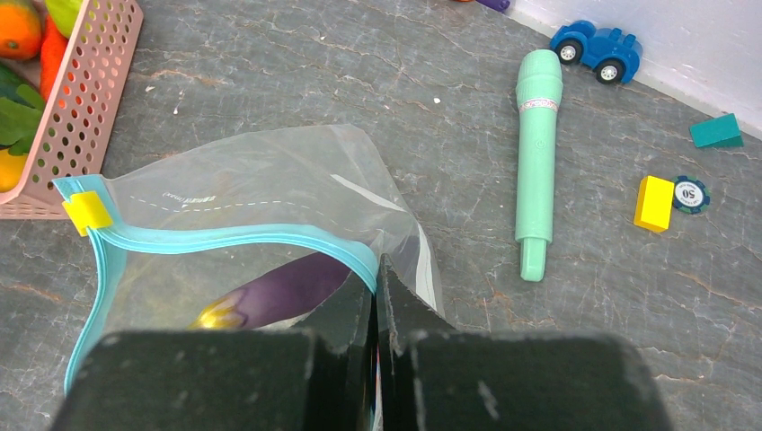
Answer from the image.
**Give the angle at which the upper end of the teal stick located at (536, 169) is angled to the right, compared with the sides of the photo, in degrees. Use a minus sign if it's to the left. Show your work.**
Ends: upper (541, 49); lower (530, 281)
Result: 3

